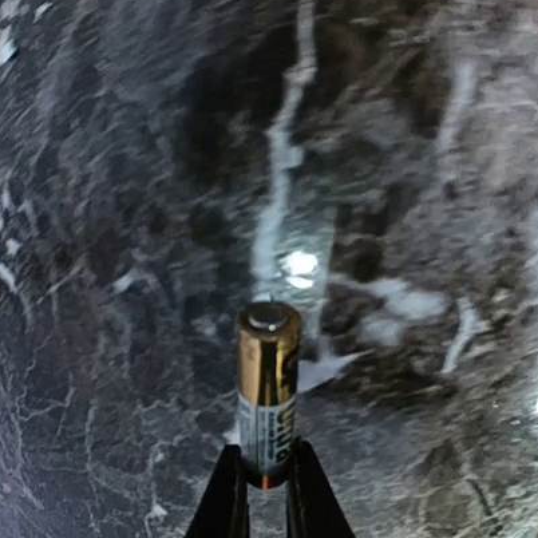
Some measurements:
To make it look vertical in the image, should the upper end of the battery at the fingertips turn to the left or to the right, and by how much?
turn it to the left by 1 degree

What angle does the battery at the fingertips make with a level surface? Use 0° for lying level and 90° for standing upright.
6 degrees

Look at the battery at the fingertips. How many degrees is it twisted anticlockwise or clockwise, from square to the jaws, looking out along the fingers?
clockwise by 2 degrees

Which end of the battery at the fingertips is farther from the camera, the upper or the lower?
the lower end

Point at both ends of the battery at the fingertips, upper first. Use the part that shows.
x=270, y=301 and x=266, y=489

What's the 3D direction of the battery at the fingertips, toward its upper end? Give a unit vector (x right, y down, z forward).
(0.01, -0.89, -0.46)

